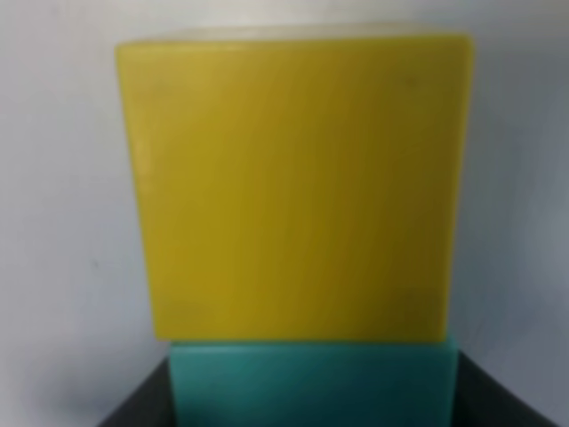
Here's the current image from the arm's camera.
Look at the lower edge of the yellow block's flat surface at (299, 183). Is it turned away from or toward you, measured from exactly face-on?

away

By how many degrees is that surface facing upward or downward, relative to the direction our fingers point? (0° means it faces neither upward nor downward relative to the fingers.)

1° up

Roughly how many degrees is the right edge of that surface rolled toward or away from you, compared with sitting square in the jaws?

1° toward

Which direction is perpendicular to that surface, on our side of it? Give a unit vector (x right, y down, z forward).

(-0.01, 0.35, -0.94)

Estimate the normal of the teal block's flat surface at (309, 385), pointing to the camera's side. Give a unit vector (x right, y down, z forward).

(-0.03, 0.33, -0.94)

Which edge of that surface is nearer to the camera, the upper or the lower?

upper

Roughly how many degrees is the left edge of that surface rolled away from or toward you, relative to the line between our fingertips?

2° away

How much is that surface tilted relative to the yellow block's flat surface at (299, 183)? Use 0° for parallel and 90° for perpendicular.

1°

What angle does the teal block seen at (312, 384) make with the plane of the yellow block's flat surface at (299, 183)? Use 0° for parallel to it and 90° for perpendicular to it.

1°

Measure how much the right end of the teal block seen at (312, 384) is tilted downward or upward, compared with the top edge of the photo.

1° down

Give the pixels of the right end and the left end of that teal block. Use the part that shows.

(460, 386) and (168, 383)

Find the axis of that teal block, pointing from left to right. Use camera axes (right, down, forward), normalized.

(1.00, 0.00, -0.03)

